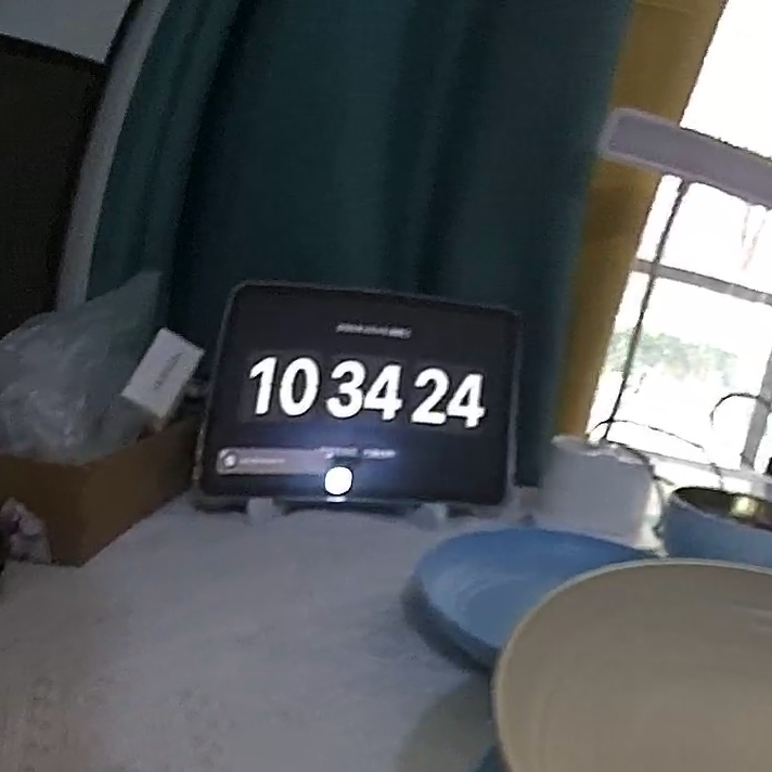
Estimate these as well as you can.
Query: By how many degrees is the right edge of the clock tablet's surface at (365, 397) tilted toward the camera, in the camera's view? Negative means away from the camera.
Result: -7
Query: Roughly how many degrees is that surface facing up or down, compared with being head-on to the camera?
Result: Up by 20°
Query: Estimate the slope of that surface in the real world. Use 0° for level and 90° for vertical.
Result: 60°
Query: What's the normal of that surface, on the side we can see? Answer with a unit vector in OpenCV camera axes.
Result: [0.14, -0.35, -0.92]
